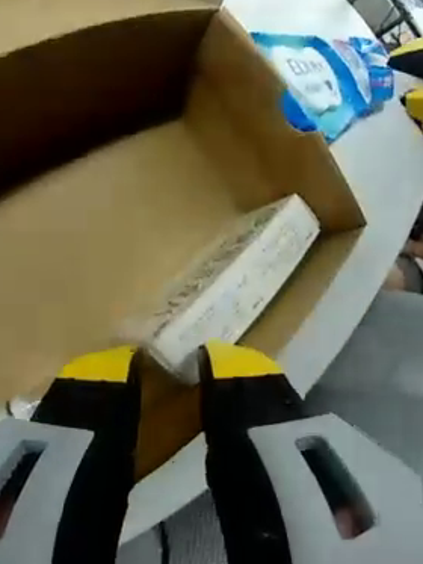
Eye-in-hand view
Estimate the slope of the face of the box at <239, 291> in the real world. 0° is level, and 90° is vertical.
2 deg
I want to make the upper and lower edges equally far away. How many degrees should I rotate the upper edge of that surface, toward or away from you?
turn it toward me by 5 deg
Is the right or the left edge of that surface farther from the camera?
the right edge
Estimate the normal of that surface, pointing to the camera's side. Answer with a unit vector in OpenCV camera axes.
x=0.49, y=-0.09, z=-0.87
